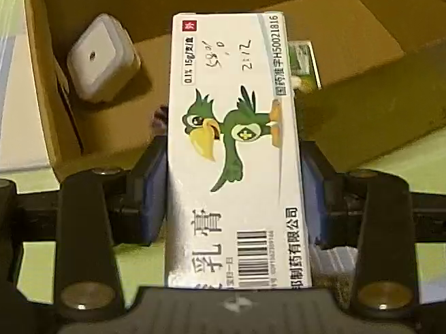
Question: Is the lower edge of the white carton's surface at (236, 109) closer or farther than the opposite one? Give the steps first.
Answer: Normal (right, down, forward): x=0.01, y=-0.36, z=-0.93
Result: closer

